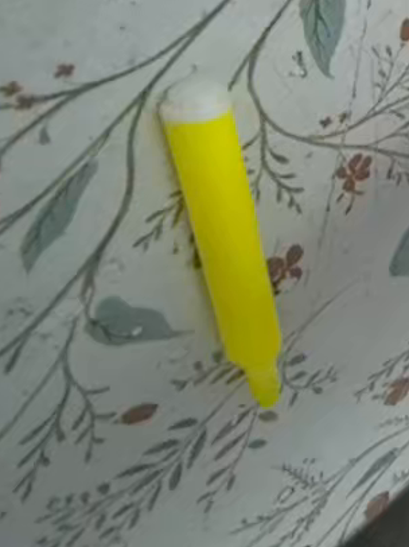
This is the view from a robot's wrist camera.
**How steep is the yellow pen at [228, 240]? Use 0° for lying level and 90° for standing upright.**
1°.

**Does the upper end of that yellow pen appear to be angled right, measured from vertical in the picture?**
No.

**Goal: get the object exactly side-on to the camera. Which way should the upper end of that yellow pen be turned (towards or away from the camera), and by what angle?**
Turn it 42° away from the camera.

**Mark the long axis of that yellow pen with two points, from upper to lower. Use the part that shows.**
[188, 78] and [270, 405]

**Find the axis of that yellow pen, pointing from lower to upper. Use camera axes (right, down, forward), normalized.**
x=-0.22, y=-0.71, z=-0.67

